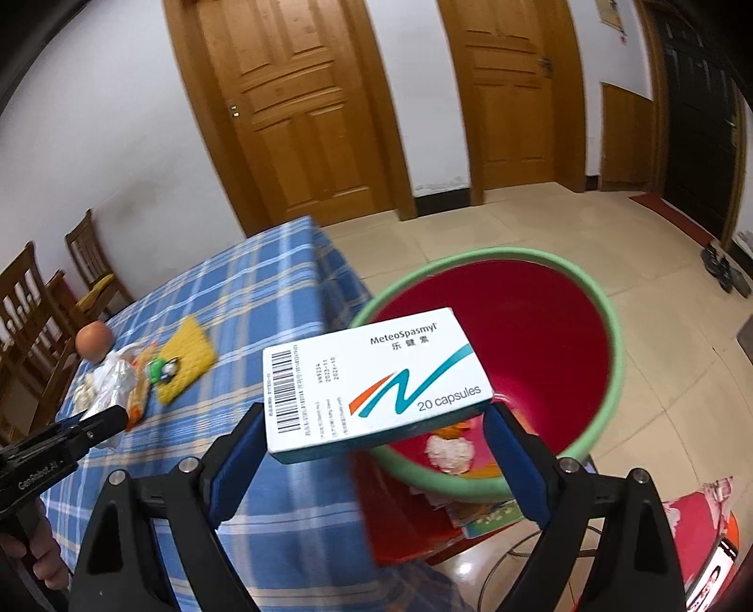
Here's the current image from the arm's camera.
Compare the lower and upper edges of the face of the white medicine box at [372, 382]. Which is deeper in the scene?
upper
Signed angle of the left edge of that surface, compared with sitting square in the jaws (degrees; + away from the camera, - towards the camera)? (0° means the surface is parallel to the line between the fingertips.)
2
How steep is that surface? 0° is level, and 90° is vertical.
12°
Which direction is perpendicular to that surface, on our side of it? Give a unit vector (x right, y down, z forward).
[-0.04, -0.67, -0.74]
